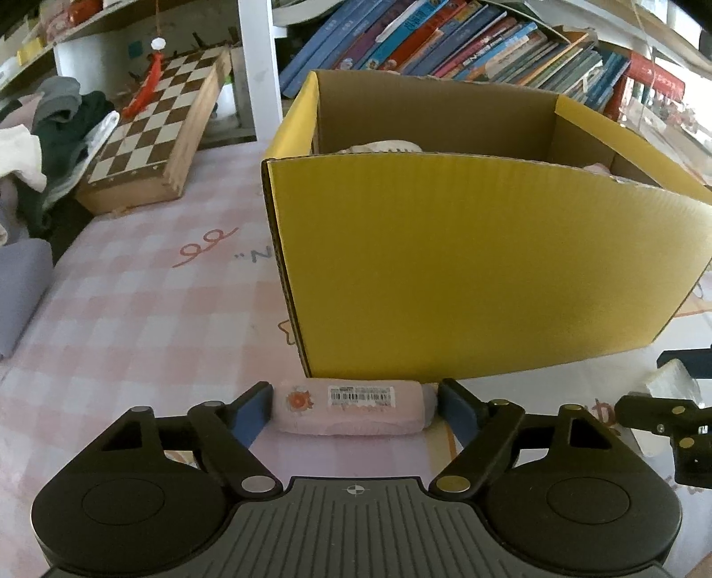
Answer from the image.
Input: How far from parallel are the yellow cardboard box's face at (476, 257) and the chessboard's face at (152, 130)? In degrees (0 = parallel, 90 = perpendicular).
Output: 65 degrees
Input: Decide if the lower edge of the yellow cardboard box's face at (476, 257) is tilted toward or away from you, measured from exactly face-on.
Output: away
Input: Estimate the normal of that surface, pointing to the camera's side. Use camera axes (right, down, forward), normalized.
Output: x=0.06, y=0.70, z=-0.71
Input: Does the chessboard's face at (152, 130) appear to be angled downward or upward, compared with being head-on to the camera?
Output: up
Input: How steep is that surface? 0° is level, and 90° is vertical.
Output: 25 degrees
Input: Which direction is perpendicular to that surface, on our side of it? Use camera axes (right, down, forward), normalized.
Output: x=-0.01, y=-0.35, z=-0.94
